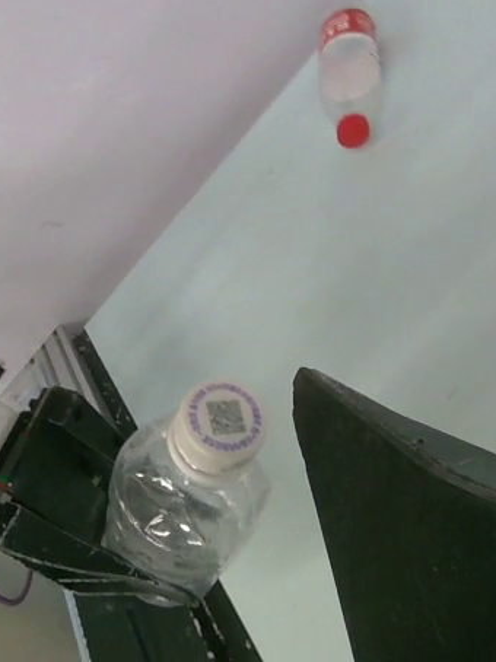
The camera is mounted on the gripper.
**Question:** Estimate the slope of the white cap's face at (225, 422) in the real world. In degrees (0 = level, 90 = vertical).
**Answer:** 55 degrees.

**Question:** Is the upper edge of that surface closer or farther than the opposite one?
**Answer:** Farther.

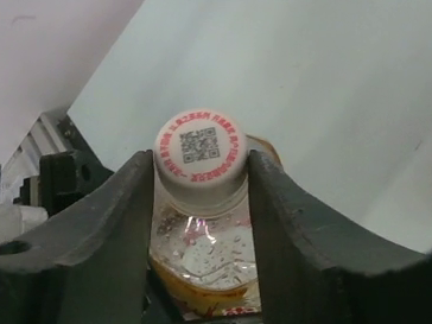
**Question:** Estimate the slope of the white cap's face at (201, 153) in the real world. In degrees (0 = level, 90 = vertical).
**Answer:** 32 degrees.

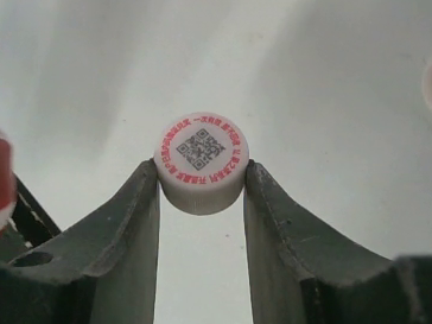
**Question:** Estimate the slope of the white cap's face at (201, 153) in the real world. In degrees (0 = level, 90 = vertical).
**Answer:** 52 degrees.

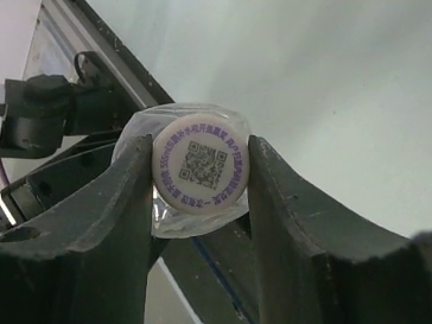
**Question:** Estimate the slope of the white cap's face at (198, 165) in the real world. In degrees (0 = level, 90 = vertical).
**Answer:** 53 degrees.

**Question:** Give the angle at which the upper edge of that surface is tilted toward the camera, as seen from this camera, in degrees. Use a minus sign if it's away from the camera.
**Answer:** -4

